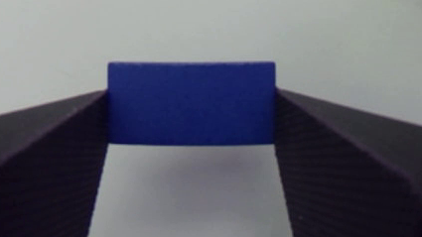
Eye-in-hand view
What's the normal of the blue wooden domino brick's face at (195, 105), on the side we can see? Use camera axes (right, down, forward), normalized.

x=0.01, y=0.09, z=-1.00

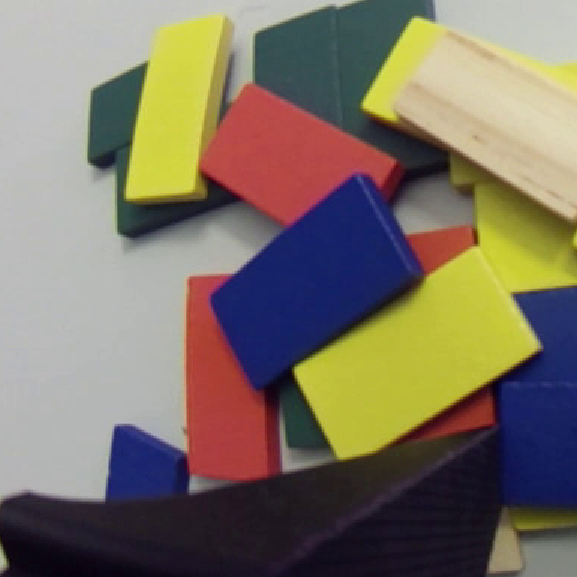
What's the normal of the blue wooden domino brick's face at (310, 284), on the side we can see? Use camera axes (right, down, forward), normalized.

x=-0.56, y=0.08, z=-0.83

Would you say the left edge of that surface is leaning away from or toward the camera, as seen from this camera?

away

